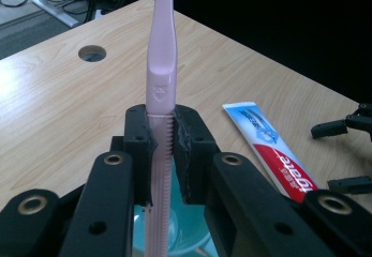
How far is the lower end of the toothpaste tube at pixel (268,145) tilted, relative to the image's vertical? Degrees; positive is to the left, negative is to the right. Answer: -35
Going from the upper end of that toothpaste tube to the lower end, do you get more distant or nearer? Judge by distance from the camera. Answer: nearer
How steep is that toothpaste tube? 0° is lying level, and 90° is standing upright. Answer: 6°
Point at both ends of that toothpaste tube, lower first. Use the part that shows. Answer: (306,200) and (235,97)
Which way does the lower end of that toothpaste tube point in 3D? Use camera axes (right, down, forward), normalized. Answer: [0.31, 0.73, -0.60]
